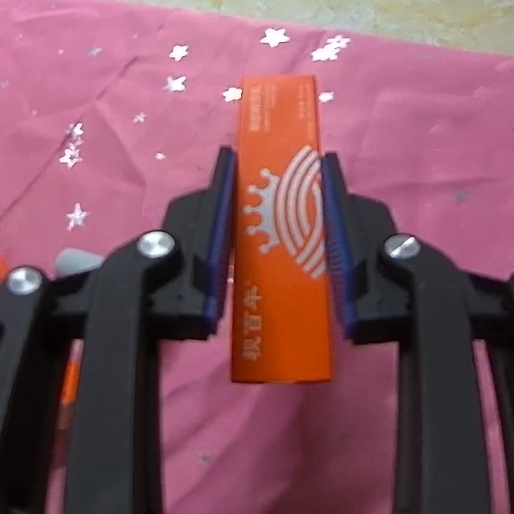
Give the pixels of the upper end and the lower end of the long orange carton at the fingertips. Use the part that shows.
(x=276, y=75) and (x=280, y=384)
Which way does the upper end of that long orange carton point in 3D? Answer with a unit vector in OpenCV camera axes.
(0.01, -0.95, 0.30)
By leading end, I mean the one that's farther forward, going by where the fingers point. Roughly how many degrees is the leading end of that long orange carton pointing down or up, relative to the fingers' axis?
32° up
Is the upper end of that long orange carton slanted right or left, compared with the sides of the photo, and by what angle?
1° left
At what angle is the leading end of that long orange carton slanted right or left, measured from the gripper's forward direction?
0°
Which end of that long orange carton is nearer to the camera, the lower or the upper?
lower
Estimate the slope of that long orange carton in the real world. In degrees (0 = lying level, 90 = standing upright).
5°
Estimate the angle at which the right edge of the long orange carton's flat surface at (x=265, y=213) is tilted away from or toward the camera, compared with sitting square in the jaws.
3° toward
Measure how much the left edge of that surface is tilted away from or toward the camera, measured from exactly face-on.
4° away
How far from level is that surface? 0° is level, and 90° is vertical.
5°
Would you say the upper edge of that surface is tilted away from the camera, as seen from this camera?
yes
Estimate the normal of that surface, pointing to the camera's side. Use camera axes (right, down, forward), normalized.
(-0.09, -0.31, -0.95)
